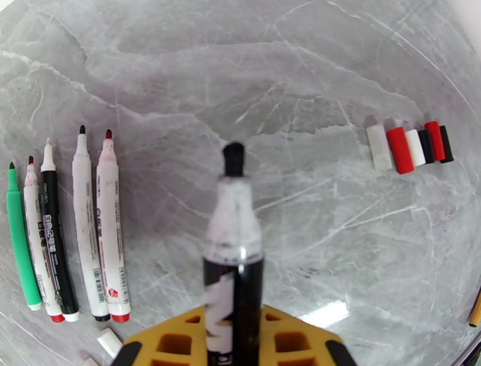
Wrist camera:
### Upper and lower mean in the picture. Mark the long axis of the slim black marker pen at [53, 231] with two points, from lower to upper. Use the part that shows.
[73, 321] and [49, 139]

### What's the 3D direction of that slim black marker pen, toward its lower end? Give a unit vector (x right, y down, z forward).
[0.13, 0.99, -0.08]

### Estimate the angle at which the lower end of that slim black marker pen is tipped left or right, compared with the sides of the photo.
right by 8°

